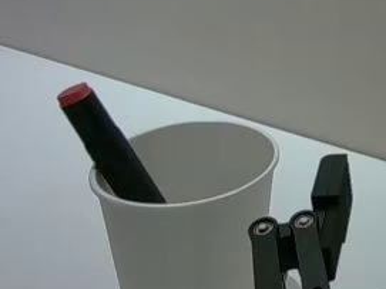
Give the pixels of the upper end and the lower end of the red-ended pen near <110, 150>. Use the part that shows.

<70, 88> and <150, 211>

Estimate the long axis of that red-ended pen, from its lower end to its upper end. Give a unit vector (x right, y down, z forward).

(-0.49, -0.82, -0.30)

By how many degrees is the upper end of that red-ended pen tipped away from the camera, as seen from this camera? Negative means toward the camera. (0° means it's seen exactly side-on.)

-15

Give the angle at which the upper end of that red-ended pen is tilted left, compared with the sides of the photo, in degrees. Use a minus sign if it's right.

33

